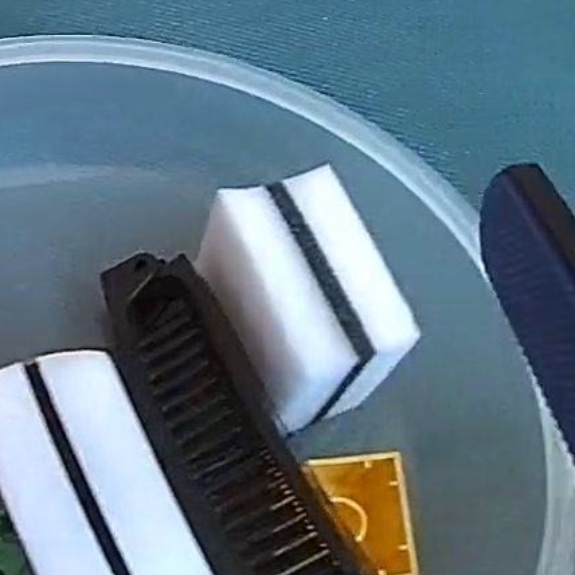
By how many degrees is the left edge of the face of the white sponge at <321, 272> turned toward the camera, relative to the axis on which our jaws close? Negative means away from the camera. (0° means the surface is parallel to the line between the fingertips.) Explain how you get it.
Normal (right, down, forward): (0.17, -0.49, -0.85)
Line between the fingertips: (0.99, -0.02, 0.11)
Result: 5
